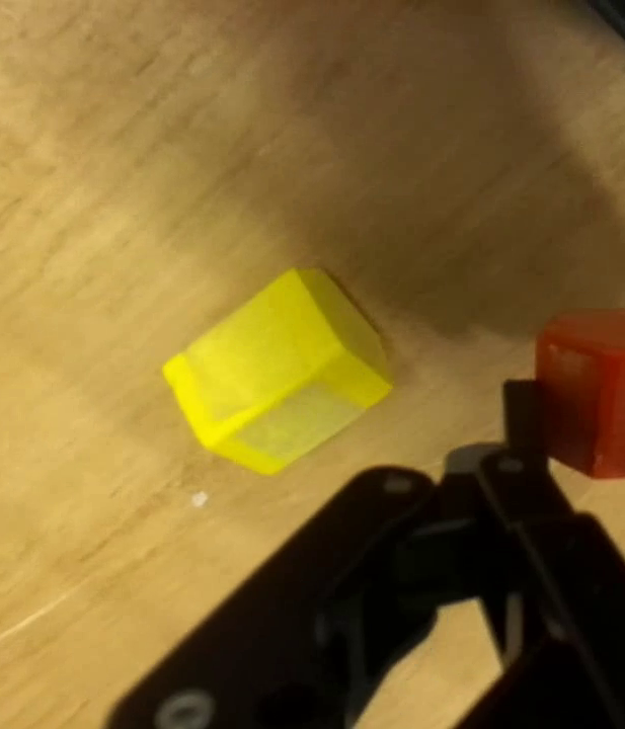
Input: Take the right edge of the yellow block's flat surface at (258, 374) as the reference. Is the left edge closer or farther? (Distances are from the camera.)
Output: farther
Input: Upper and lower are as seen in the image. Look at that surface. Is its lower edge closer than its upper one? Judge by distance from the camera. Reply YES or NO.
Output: YES
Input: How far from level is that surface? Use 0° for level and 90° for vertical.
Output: 38°
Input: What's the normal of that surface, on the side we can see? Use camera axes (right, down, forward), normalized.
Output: x=-0.40, y=-0.16, z=-0.90
